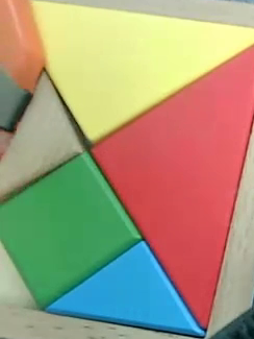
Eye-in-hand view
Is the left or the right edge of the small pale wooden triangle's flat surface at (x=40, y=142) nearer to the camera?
Right.
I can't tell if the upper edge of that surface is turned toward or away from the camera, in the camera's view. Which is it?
Away.
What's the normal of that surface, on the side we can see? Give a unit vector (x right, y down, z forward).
[-0.45, -0.31, -0.84]
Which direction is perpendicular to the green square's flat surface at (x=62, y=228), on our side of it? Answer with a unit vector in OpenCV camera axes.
[-0.43, -0.31, -0.85]
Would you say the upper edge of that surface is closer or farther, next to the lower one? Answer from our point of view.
Farther.
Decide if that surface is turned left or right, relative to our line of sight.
Left.
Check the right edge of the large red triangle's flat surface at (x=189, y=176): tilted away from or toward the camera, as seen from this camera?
Toward.
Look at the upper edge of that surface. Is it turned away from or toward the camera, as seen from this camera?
Away.
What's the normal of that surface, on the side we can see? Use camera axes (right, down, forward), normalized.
[-0.41, -0.30, -0.86]
